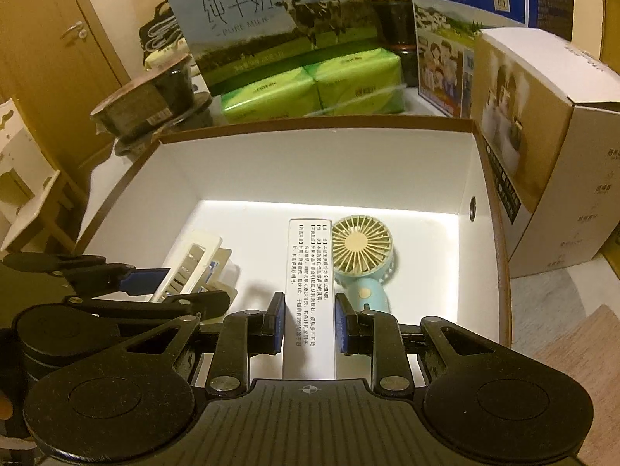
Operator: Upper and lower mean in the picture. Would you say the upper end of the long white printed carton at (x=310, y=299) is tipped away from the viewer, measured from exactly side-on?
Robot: Yes
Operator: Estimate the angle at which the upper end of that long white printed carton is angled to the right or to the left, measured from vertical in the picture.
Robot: Left by 1°
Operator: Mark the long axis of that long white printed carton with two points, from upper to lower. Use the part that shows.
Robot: (x=310, y=218) and (x=311, y=379)
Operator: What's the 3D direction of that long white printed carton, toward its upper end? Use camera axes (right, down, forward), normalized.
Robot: (-0.01, -0.81, 0.59)
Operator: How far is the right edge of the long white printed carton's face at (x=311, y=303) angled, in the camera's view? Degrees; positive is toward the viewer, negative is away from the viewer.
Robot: 2
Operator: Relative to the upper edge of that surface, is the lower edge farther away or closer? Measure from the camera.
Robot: Closer
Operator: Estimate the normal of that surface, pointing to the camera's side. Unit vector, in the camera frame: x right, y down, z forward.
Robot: (-0.04, -0.59, -0.81)
